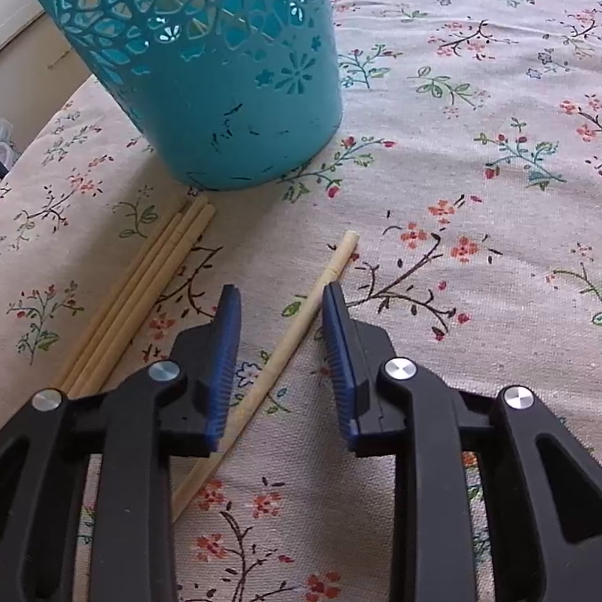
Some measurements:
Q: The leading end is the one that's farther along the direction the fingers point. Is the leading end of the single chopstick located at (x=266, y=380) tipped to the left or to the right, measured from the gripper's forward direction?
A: Right.
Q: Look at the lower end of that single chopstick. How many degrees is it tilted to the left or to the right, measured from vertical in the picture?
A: Left by 33°.
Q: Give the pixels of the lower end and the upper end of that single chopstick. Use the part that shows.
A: (x=169, y=519) and (x=355, y=231)
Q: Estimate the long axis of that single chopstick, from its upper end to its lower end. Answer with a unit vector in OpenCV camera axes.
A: x=-0.50, y=0.82, z=-0.28
